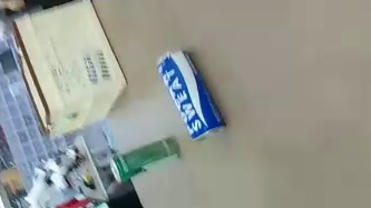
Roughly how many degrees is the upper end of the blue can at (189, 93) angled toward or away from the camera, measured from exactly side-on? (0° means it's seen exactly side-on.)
Away from the camera by 14°
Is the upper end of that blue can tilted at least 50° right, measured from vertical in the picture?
No
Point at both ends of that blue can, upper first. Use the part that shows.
(168, 53) and (210, 134)
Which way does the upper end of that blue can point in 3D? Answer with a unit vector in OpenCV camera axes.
[-0.44, -0.87, 0.22]
